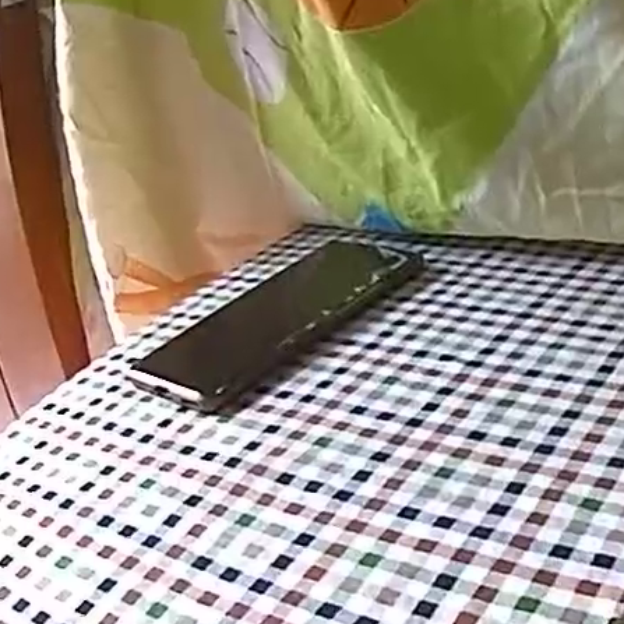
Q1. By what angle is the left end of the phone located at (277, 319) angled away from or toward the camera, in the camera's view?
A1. Toward the camera by 30 deg.

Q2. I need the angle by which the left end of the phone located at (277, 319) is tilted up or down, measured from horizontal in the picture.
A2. Down by 32 deg.

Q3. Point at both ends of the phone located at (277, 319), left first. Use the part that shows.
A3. (146, 404) and (412, 239)

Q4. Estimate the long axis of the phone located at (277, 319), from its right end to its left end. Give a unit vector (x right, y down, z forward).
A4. (-0.74, 0.42, -0.52)

